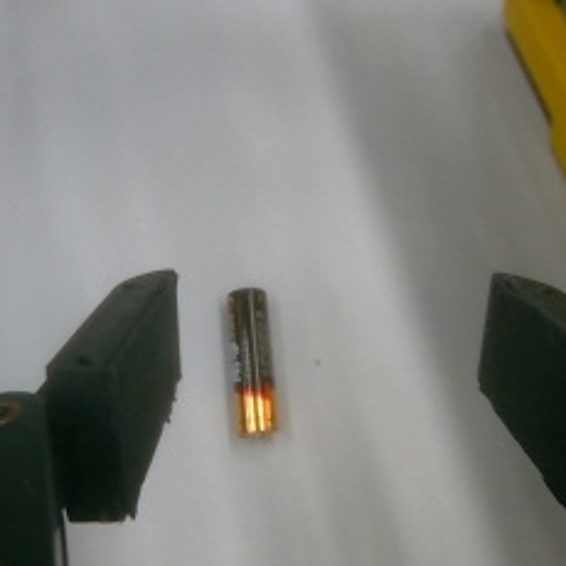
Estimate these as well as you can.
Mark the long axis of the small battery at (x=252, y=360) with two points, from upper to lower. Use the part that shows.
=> (x=245, y=288) and (x=260, y=435)
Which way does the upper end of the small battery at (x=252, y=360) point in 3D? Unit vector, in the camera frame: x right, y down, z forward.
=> (-0.12, -0.94, 0.32)
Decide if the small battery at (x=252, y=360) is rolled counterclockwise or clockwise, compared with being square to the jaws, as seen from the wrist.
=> CCW
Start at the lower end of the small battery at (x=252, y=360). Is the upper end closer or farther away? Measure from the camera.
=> Farther away
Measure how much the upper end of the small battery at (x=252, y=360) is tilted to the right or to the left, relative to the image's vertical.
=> 6 degrees left
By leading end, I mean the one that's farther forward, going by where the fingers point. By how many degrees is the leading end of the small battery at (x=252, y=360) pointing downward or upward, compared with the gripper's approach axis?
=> 52 degrees up
